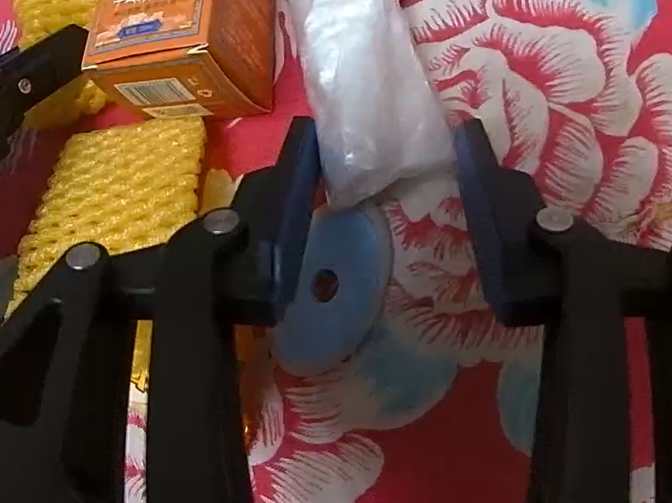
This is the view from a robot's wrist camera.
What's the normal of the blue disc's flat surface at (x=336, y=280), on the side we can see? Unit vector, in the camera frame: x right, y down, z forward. [-0.28, -0.04, -0.96]
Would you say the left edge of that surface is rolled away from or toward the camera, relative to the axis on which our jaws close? Away.
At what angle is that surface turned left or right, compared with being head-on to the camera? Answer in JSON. {"direction": "left", "degrees": 16}
